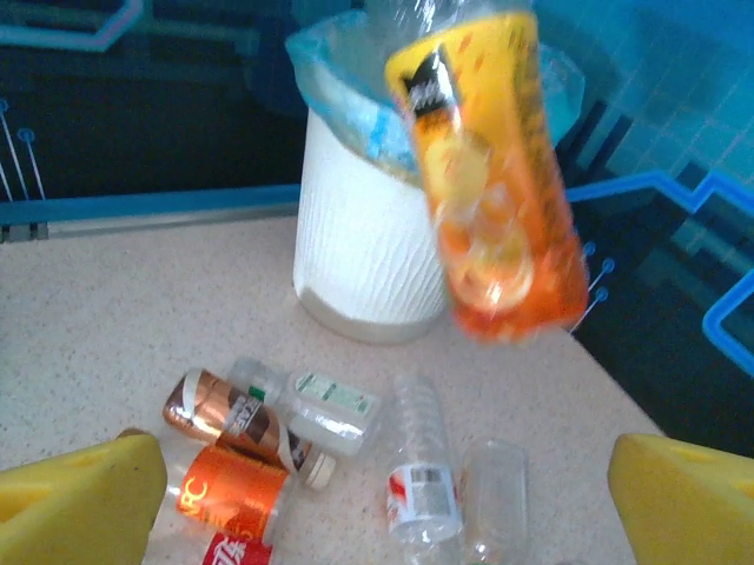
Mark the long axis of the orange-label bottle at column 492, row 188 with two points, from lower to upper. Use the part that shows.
column 527, row 337 and column 452, row 27

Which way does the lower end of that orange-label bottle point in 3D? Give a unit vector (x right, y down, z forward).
[0.30, 0.92, 0.24]

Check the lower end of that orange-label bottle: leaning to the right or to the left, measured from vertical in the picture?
To the right

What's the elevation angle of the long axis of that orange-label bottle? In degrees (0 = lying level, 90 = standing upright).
48°

